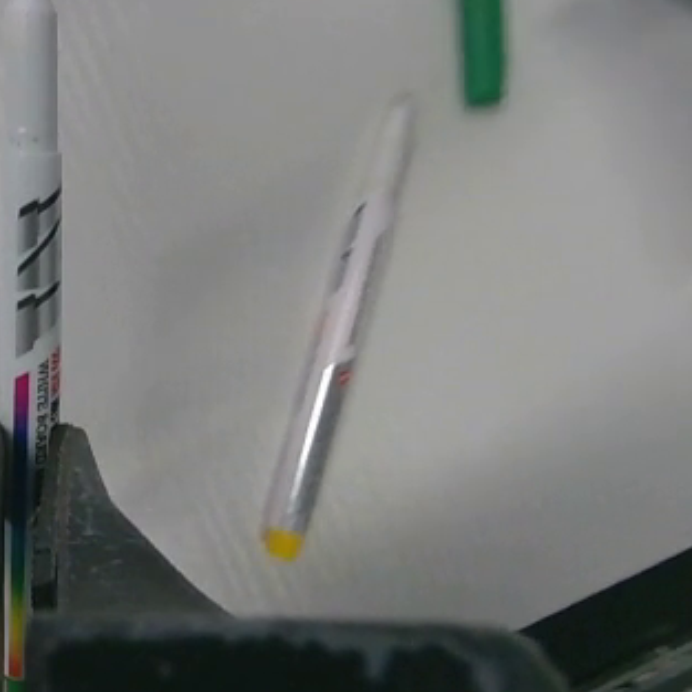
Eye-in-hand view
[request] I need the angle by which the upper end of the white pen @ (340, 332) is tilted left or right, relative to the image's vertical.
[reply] 17 deg right
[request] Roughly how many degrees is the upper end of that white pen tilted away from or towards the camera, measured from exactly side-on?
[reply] 7 deg away from the camera
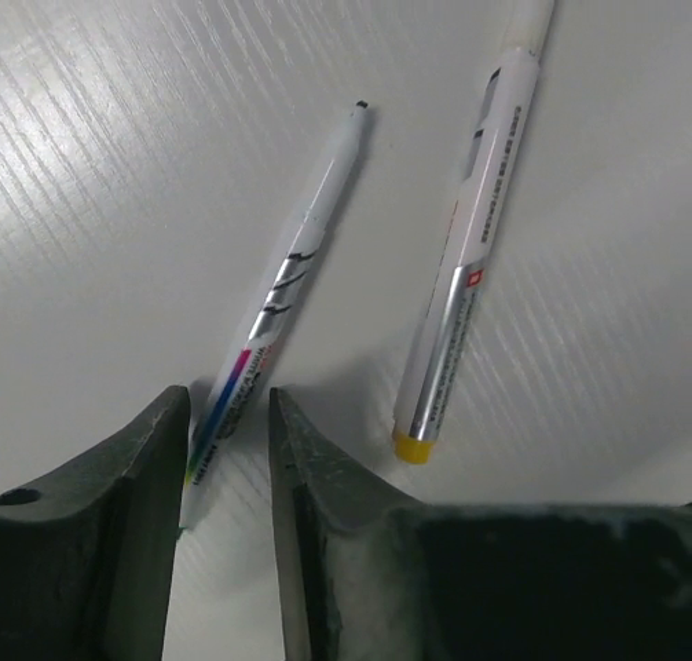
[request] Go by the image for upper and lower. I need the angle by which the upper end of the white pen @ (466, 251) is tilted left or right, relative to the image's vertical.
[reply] 16 deg right
